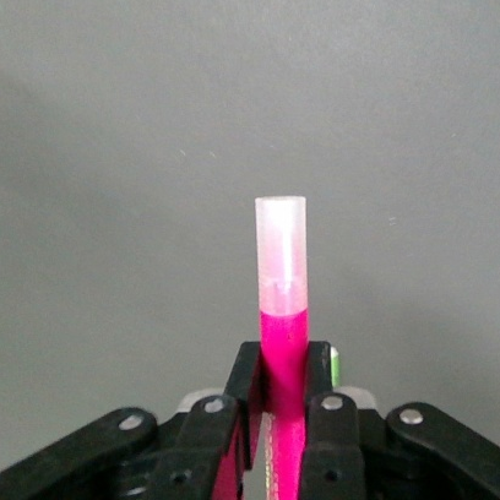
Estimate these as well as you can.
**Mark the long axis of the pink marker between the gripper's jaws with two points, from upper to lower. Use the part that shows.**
(282, 196) and (287, 499)

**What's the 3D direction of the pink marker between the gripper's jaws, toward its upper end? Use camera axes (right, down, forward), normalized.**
(-0.02, -0.99, -0.17)

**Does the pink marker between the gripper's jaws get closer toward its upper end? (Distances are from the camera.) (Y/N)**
Y

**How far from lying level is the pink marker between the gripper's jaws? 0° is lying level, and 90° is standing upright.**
3 deg

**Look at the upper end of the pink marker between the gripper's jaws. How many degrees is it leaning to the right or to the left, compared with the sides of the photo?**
1 deg left

